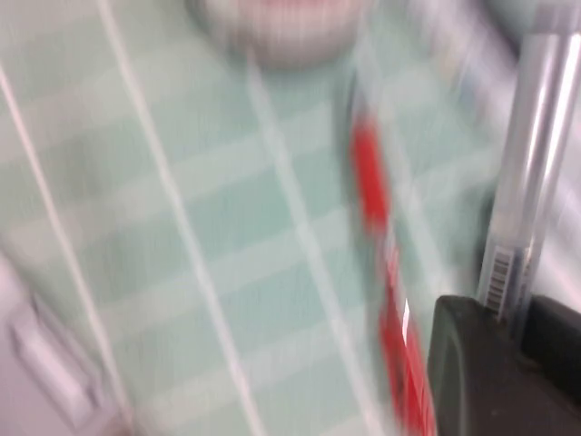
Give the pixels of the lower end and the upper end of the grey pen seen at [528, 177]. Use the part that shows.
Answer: [495, 335] and [564, 4]
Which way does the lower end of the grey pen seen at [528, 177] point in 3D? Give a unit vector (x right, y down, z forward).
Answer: (-0.04, 0.93, 0.36)
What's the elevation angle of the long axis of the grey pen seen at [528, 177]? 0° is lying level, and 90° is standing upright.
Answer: 24°
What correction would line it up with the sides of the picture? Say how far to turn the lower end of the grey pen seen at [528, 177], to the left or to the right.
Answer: turn it 12° to the right
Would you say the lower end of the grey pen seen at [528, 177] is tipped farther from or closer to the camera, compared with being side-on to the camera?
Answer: farther from the camera
